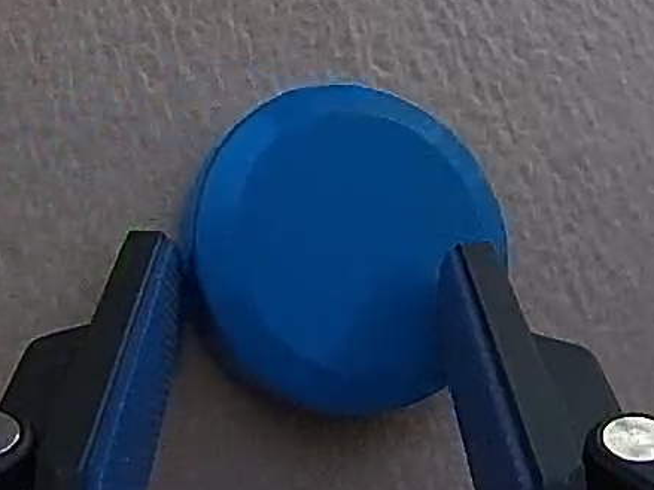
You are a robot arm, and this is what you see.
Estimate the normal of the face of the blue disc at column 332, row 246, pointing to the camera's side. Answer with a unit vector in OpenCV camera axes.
[0.36, -0.17, -0.92]
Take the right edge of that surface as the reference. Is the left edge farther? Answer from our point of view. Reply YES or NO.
NO
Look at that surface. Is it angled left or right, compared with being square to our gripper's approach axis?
Right
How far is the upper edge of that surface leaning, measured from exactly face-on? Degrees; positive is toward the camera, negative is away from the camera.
-10
